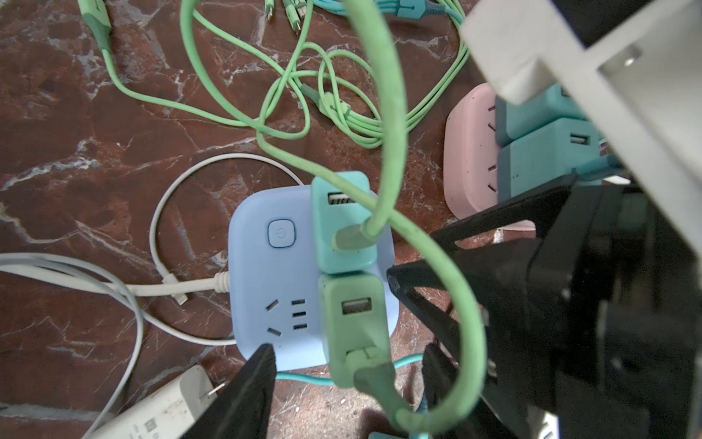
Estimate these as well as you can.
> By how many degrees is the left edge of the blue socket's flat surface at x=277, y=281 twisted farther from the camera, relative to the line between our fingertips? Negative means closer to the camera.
-7
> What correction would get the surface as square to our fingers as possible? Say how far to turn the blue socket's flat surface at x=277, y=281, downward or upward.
Turn it down by 33°
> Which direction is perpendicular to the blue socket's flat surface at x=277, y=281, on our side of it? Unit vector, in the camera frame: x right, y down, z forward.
x=0.14, y=-0.11, z=-0.98
